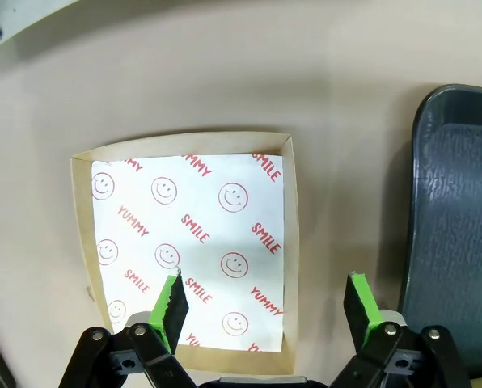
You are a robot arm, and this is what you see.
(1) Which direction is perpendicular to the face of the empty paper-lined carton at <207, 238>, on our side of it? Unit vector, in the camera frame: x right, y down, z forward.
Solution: [-0.19, 0.16, -0.97]
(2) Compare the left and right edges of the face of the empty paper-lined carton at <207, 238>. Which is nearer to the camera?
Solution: The right edge
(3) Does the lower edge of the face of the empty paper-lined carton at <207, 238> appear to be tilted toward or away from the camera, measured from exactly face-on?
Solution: Away from the camera
